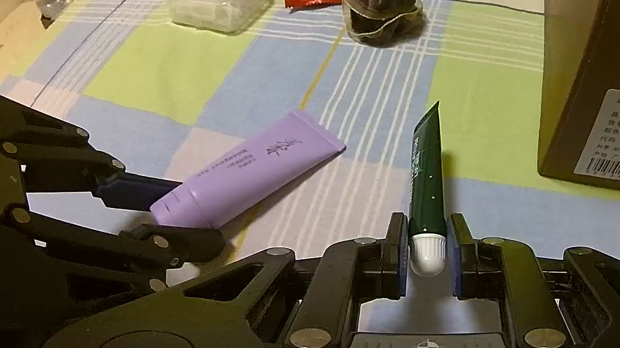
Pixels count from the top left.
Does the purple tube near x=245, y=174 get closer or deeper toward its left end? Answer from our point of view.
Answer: Closer
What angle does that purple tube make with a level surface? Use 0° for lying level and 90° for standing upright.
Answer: 16°
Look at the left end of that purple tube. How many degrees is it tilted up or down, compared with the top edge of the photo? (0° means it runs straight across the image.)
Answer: Down by 33°
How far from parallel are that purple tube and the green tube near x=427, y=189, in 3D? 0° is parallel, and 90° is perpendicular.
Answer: 34°
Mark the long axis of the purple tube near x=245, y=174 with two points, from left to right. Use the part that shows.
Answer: x=161, y=230 and x=331, y=120
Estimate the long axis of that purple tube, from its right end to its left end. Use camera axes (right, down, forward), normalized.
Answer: [-0.72, 0.51, -0.48]
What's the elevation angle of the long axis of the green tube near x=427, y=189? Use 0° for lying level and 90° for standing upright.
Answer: 13°
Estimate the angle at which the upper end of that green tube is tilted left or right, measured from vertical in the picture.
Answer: Left by 1°
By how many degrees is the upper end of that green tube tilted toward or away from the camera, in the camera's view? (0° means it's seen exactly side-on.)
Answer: Away by 45°
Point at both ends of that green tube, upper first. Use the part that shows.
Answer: x=426, y=102 and x=428, y=276
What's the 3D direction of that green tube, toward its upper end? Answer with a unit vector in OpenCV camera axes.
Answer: [0.21, -0.71, 0.67]
